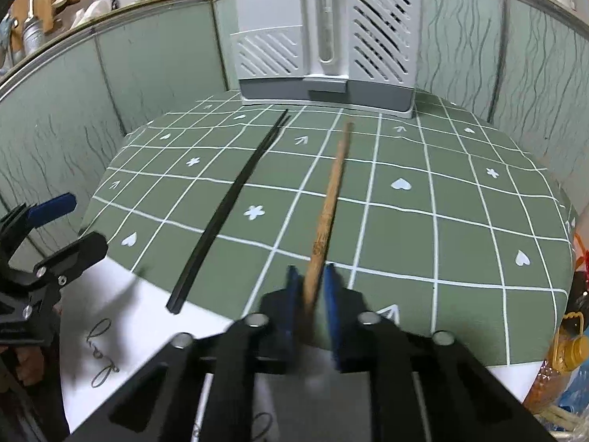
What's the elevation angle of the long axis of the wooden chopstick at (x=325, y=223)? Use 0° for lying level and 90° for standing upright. 1°
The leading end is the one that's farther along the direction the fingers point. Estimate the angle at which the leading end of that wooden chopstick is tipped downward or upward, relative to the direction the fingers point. 34° upward
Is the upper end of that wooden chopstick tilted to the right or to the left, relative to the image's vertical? to the right
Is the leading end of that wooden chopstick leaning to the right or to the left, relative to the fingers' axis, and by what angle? 15° to the right
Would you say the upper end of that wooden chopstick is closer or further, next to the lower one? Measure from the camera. further
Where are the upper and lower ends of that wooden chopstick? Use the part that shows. (x=347, y=121) and (x=301, y=325)
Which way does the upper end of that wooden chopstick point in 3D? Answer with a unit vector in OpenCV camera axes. (0.25, -0.74, 0.62)
